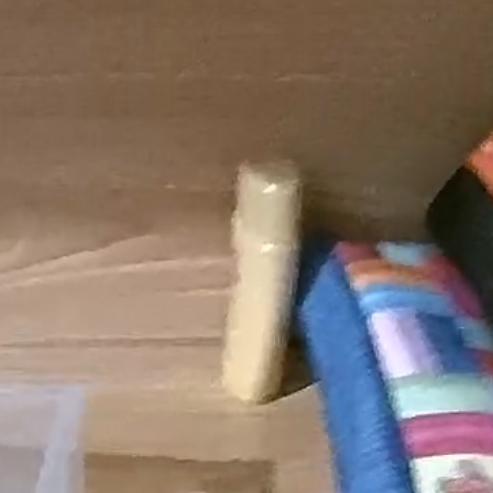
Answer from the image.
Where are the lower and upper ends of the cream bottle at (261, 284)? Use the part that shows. (246, 405) and (271, 162)
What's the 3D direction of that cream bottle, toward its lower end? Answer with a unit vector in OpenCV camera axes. (-0.07, 0.87, 0.48)
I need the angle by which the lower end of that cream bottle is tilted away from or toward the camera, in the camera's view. 32 deg away from the camera
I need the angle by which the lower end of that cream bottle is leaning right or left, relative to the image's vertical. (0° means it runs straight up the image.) 6 deg left
